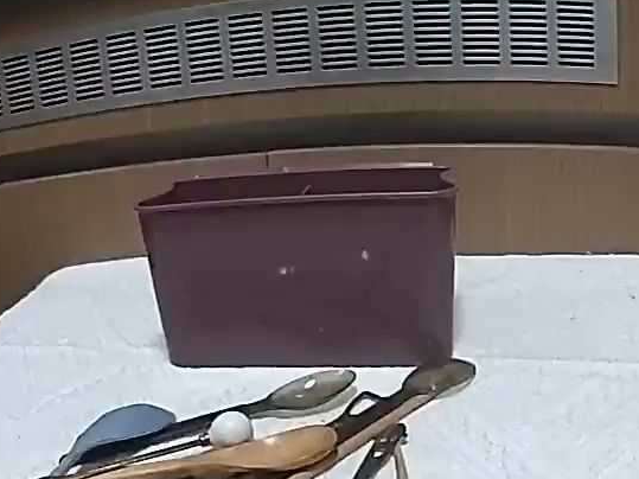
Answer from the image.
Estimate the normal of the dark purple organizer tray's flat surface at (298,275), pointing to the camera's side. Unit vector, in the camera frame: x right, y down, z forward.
(-0.17, 0.29, -0.94)
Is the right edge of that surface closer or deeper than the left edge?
Closer
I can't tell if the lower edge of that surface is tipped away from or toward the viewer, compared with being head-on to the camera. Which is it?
Away
